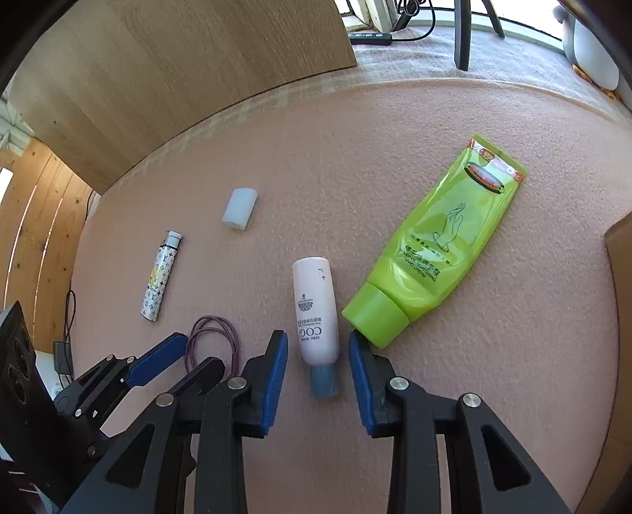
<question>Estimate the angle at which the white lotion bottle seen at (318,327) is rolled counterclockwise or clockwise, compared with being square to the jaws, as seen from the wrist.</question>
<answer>CCW by 6°</answer>
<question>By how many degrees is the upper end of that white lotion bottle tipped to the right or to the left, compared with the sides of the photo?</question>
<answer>Left by 6°</answer>
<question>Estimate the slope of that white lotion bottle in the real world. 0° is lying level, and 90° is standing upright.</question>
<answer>7°</answer>
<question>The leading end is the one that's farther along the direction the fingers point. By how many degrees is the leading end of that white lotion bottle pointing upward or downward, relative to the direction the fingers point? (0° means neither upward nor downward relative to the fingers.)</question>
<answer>Up by 66°</answer>
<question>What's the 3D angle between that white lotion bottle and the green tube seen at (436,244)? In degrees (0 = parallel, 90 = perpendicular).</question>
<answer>50°</answer>
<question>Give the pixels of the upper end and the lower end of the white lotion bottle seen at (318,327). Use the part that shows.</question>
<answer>(311,256) and (326,398)</answer>
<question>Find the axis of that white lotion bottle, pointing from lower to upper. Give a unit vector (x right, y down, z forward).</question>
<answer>(-0.10, -0.97, 0.24)</answer>
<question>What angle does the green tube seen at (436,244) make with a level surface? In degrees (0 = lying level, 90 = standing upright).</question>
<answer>8°</answer>
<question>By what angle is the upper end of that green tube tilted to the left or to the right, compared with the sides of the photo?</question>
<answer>Right by 38°</answer>
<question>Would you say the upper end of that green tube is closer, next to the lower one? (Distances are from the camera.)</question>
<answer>No</answer>
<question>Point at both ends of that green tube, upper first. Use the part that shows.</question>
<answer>(502,148) and (359,333)</answer>
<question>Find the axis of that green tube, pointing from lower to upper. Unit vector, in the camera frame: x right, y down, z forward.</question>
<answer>(0.70, -0.70, 0.14)</answer>
